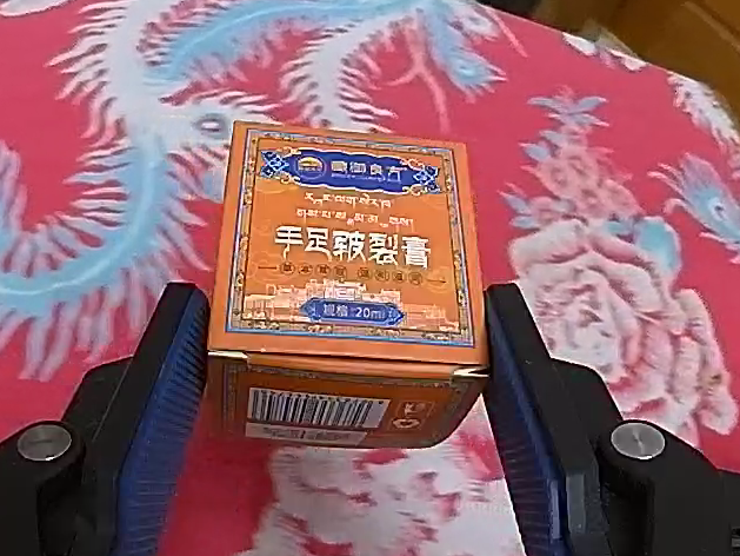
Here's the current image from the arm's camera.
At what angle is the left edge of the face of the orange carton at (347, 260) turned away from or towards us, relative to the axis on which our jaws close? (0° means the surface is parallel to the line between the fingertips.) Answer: Towards by 7°
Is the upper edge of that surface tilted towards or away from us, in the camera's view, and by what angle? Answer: Away by 30°
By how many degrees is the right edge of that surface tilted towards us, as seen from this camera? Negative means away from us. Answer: -9
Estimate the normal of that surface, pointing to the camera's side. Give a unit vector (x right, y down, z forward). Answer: [0.16, -0.48, -0.86]
